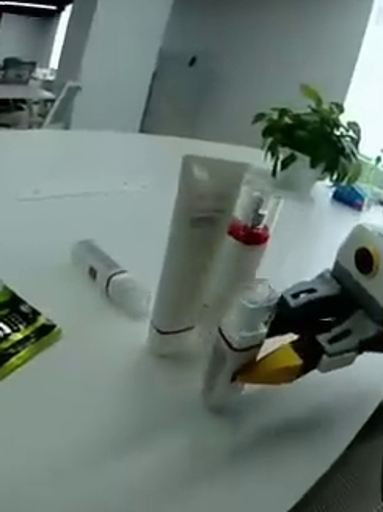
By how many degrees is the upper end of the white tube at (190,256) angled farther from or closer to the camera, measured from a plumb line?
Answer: Farther from the camera by 1°
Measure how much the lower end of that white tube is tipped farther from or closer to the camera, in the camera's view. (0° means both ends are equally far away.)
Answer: Farther from the camera by 30°
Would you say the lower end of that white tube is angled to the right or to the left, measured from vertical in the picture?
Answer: To the left
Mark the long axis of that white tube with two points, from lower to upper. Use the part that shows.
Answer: (163,356) and (217,156)
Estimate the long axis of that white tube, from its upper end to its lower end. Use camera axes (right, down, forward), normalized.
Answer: x=-0.24, y=0.86, z=0.46
